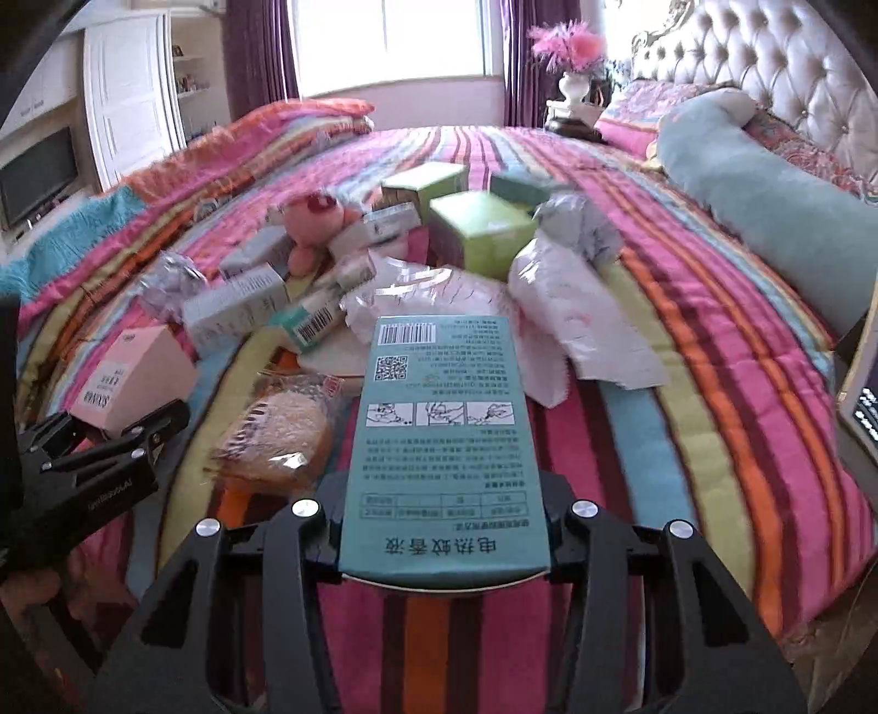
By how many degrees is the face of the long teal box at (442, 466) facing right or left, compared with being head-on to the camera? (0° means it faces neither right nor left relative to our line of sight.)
2 degrees left
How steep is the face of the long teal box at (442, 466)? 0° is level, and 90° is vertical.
3 degrees
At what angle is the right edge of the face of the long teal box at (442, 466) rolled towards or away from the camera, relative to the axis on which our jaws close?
1 degree towards
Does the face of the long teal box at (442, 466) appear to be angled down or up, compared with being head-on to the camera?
up
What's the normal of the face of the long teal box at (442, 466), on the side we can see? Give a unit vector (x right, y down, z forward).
(-0.03, -0.68, -0.74)
